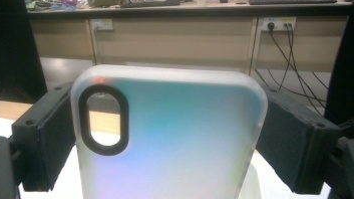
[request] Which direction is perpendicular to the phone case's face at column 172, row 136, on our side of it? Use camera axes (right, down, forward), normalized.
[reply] [0.11, 0.45, -0.89]
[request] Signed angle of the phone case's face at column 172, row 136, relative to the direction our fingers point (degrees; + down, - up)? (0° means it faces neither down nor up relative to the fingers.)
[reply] 3
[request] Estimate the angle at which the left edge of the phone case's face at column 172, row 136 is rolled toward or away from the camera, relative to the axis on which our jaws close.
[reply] Away by 2 degrees.
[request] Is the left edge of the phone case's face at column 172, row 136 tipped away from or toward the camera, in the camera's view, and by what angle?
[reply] Toward by 6 degrees.
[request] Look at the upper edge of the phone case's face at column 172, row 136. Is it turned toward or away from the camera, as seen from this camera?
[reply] Toward.
